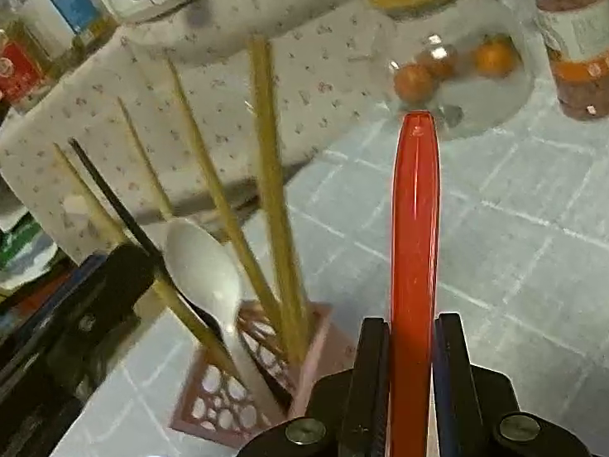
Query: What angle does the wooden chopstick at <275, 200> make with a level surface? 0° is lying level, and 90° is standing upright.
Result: 62 degrees.
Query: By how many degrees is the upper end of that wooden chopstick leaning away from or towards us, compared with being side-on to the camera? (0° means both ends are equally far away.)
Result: 29 degrees towards us.
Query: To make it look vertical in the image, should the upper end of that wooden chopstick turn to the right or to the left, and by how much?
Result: Turn it 8 degrees to the right.
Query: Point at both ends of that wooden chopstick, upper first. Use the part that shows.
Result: <256, 35> and <304, 363>
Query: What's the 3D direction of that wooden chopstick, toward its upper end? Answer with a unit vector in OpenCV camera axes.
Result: x=-0.11, y=-0.87, z=-0.49
